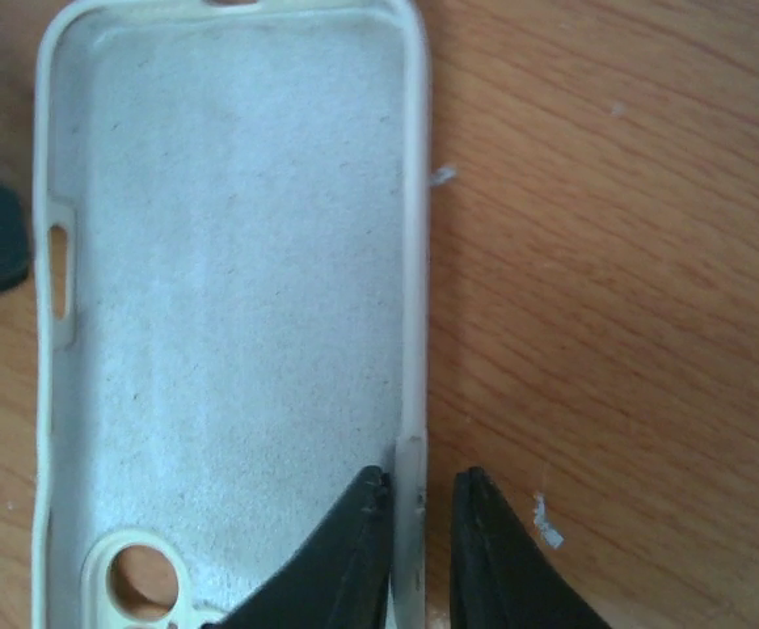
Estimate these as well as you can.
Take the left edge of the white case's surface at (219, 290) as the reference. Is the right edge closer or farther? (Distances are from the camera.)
Closer
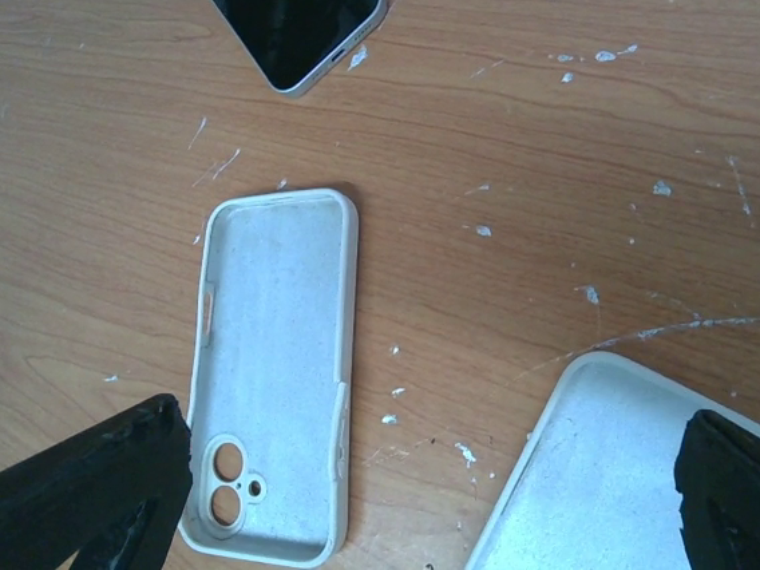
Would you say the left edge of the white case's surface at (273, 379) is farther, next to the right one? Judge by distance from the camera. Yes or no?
Yes
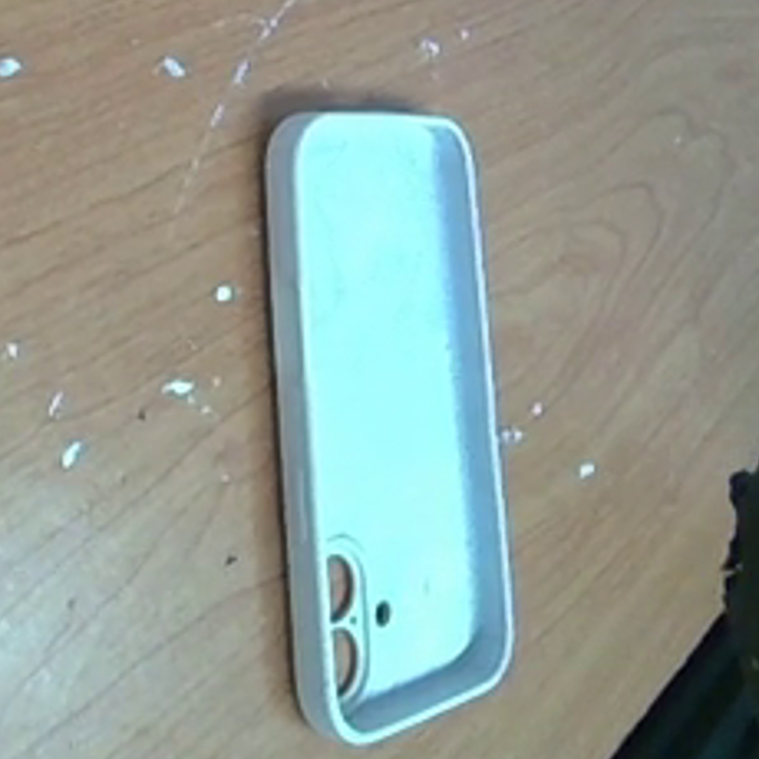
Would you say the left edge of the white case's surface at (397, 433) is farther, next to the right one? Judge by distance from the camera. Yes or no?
No
